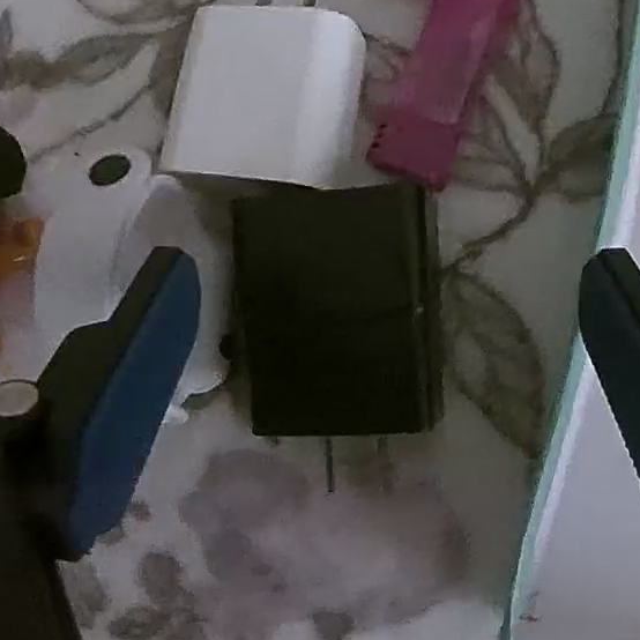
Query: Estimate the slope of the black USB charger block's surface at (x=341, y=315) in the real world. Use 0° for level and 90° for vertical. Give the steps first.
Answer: Normal (right, down, forward): [-0.30, 0.15, -0.94]
Up: [-0.26, -0.04, -0.96]
Result: 11 degrees
